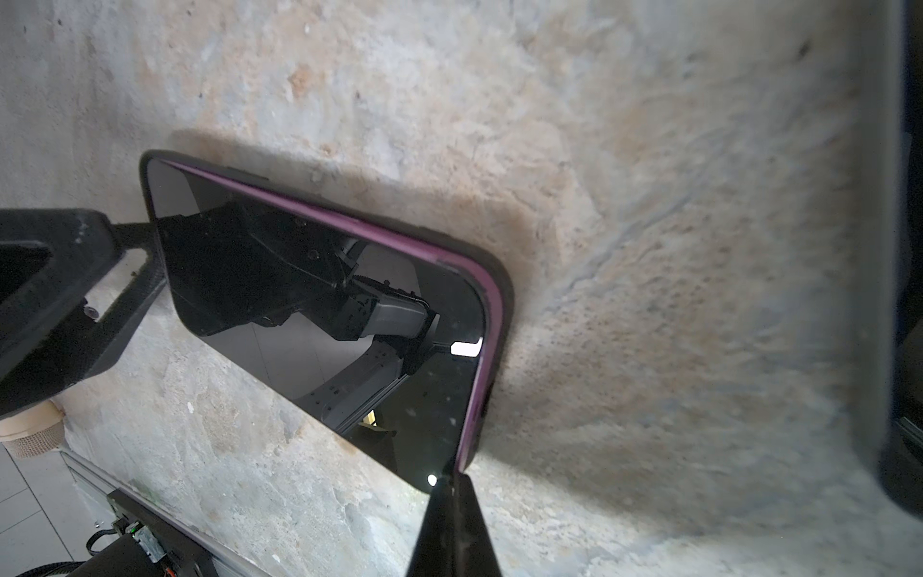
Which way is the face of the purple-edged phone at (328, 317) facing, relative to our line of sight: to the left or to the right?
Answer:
Left.
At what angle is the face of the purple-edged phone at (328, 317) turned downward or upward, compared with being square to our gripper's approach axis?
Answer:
Up by 3 degrees.
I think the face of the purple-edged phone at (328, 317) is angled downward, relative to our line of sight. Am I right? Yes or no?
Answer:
Yes.
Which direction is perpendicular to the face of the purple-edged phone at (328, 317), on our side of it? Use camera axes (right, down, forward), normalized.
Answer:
(-0.40, 0.30, -0.87)
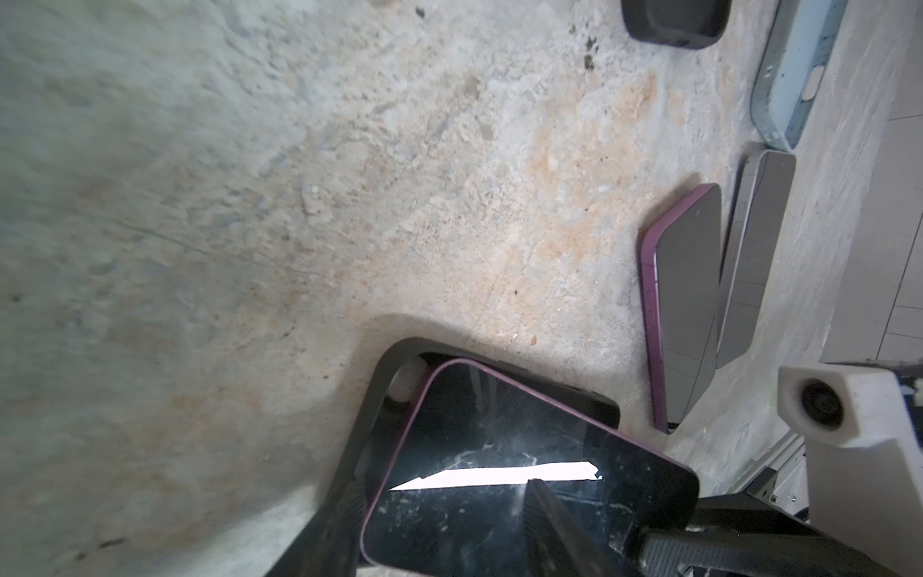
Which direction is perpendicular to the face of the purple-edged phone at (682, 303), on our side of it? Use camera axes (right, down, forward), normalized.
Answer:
(0.55, 0.19, -0.81)
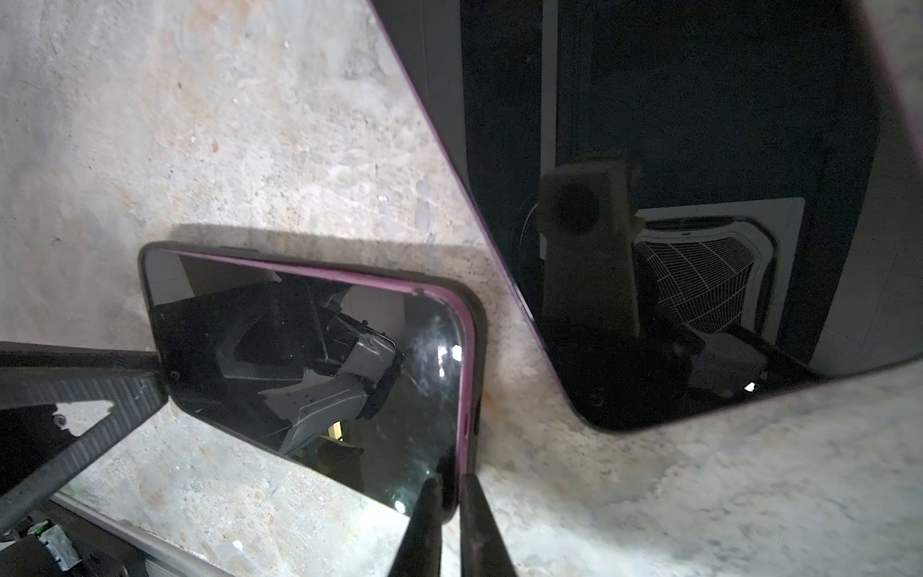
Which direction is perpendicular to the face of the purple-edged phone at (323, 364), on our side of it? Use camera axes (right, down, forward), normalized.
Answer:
(-0.33, 0.16, -0.93)
